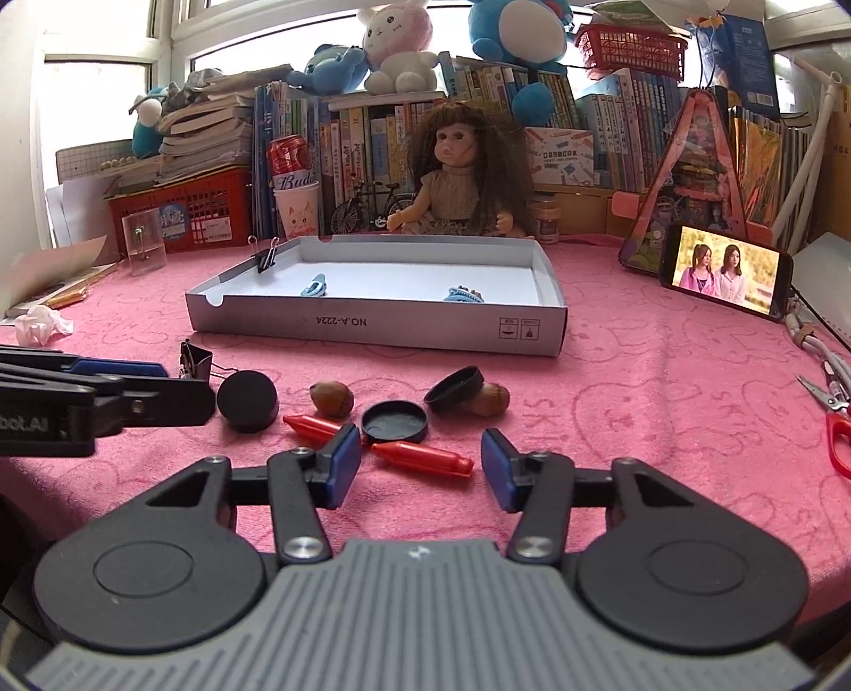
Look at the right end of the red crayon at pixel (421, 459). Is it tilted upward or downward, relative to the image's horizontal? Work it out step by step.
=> Ends: right (473, 468); left (370, 447)
Result: downward
